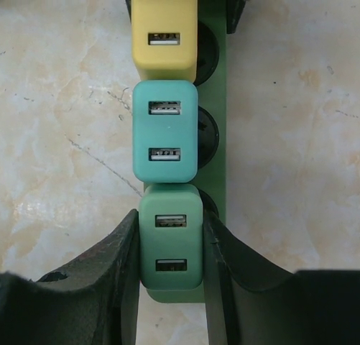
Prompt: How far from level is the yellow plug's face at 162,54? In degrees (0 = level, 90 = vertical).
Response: 2°

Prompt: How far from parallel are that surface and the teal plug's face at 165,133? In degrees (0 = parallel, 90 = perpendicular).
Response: 0°

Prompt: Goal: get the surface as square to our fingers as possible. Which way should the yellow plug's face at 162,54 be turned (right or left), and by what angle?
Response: turn it 2° left

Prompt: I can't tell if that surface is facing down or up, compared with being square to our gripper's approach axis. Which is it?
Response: up

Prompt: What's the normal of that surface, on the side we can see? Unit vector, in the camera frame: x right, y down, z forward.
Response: x=0.02, y=0.08, z=-1.00

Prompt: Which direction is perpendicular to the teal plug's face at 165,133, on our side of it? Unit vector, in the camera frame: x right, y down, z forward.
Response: x=0.03, y=0.09, z=-1.00

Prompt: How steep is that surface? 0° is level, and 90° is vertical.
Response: 2°

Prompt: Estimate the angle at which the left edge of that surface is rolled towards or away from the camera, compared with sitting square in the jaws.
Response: 2° towards

